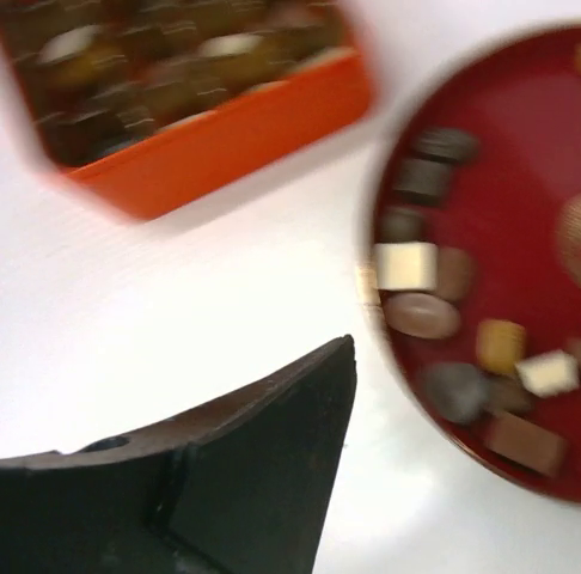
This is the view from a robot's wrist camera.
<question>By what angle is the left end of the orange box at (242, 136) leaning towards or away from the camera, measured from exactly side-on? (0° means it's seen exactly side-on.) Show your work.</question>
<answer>Ends: left (92, 208); right (372, 74)
Axis, right to left (right, down, forward): [-0.85, 0.49, 0.18]
Result: 7° away from the camera</answer>
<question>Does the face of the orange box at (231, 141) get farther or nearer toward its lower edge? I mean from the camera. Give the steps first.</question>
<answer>Normal (right, down, forward): [0.39, 0.83, -0.41]
Result: Farther</answer>
